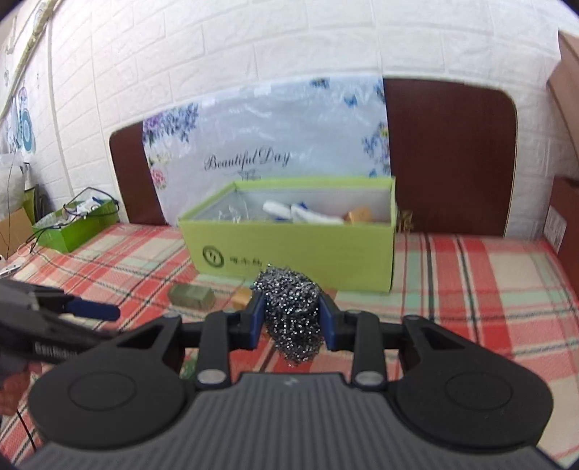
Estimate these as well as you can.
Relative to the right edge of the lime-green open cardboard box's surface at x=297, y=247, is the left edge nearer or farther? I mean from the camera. farther
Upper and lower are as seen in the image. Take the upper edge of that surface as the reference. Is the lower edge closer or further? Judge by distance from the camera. further
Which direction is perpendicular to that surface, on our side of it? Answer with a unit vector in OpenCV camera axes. [-0.34, 0.52, -0.79]
